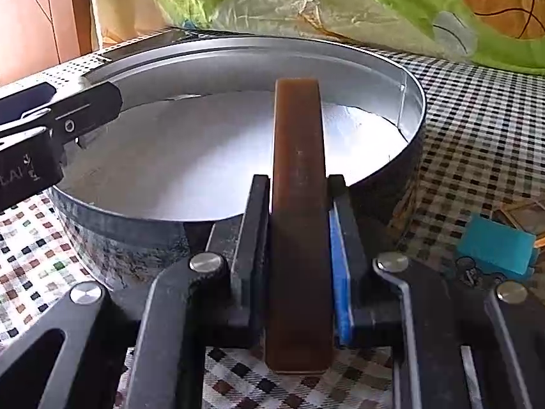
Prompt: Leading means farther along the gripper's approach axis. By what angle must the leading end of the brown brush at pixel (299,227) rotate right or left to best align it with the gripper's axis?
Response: 0°

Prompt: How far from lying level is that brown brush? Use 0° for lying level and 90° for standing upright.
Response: 20°

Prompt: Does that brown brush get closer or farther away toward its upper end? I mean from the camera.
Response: farther away

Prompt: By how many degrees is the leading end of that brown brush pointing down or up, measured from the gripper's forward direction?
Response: up by 27°

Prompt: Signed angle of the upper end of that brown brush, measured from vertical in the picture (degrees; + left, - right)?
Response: 0

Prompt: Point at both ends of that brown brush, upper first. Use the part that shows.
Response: (298,78) and (299,373)

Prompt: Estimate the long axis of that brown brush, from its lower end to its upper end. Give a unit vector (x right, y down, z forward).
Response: (0.04, -0.86, 0.50)

